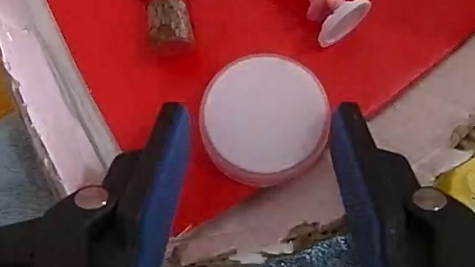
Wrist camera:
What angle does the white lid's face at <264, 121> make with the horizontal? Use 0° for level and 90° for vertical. 10 degrees.
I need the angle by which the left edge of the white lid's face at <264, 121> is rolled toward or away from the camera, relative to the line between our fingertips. 2 degrees toward the camera.
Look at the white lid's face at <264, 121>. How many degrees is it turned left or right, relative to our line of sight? 4 degrees right.
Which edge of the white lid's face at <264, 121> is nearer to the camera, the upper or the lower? The lower edge.
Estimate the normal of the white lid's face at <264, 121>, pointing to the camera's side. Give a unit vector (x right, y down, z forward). (0.01, -0.28, -0.96)
